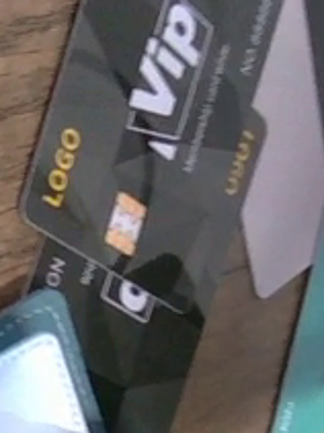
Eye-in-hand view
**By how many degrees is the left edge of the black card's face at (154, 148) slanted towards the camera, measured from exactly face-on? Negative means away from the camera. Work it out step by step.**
Normal (right, down, forward): (0.75, -0.04, -0.66)
Result: 49

